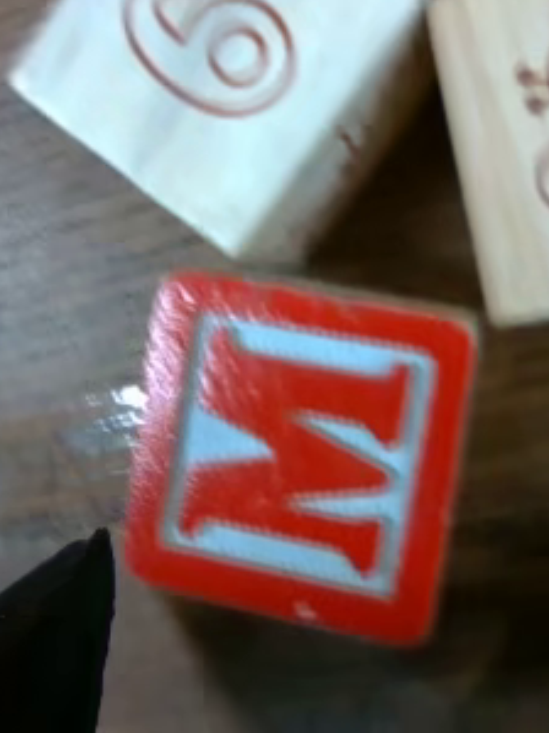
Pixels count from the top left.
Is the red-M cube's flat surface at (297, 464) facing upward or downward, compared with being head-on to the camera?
down
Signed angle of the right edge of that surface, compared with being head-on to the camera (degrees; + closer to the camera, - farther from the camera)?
12
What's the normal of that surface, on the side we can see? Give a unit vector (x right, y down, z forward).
x=-0.23, y=0.10, z=-0.97
